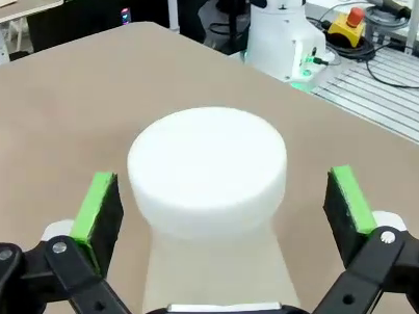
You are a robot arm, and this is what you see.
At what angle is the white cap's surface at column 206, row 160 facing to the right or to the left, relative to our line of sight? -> 9° to the left
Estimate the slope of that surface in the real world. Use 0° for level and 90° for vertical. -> 5°
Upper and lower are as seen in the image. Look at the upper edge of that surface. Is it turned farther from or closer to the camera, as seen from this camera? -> farther from the camera
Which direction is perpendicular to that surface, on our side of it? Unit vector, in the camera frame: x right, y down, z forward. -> [-0.10, -0.72, -0.68]
